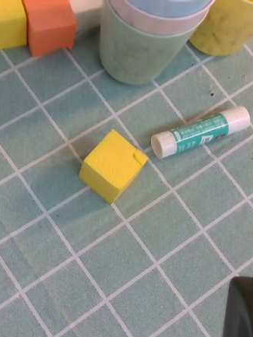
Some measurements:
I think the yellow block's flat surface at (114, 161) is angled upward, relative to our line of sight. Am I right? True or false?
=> true
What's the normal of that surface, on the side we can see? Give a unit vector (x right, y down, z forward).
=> (0.17, -0.35, -0.92)
